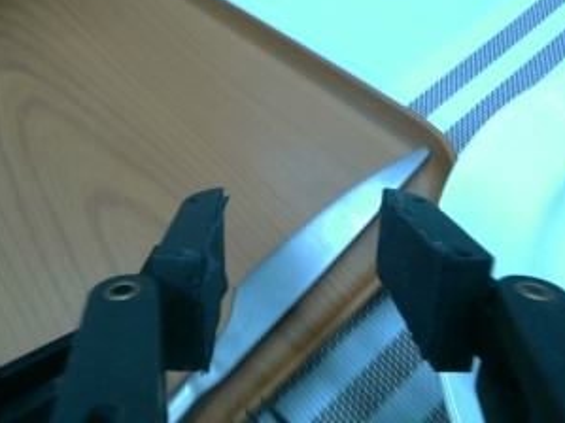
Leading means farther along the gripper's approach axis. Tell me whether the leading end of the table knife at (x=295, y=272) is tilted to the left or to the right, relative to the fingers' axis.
Right.
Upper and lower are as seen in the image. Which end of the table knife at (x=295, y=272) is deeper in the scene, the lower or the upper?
Upper.
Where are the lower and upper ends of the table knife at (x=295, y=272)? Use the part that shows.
(x=166, y=414) and (x=415, y=139)
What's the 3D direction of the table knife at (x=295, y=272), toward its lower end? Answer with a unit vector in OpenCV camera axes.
(-0.66, 0.68, -0.32)
